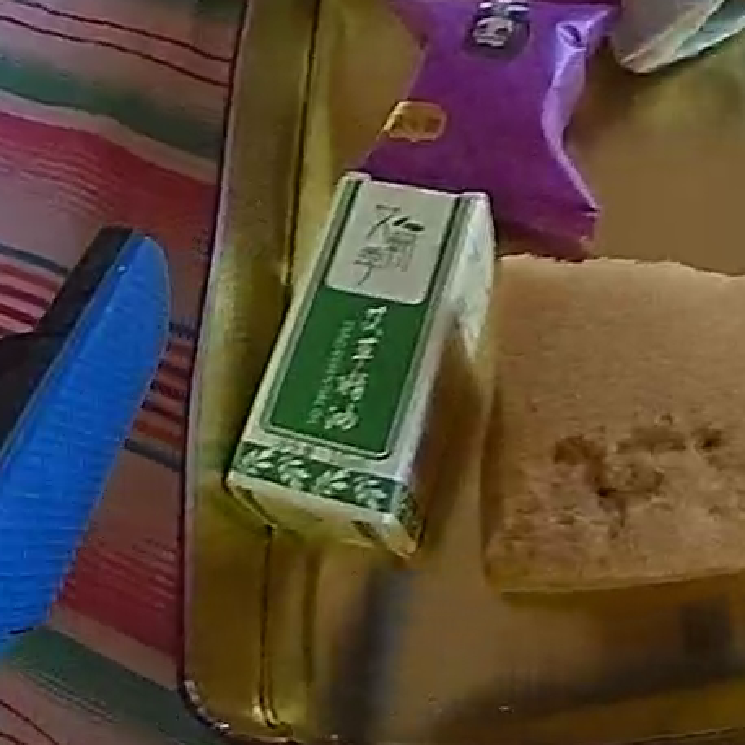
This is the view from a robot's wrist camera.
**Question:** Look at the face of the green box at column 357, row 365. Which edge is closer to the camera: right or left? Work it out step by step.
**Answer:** Normal (right, down, forward): [-0.18, -0.37, -0.91]
Result: right

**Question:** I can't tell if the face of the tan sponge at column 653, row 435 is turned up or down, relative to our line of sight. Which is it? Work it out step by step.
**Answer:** Normal (right, down, forward): [-0.06, -0.25, -0.97]
Result: up

